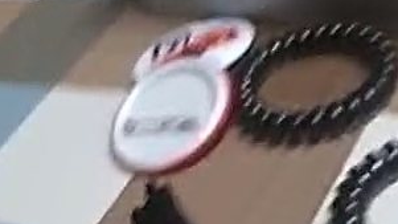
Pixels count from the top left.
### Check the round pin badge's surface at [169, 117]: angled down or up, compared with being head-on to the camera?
Up

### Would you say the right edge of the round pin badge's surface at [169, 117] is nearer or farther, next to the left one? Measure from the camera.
Nearer

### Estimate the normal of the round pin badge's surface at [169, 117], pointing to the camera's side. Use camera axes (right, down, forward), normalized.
[-0.47, -0.58, -0.66]

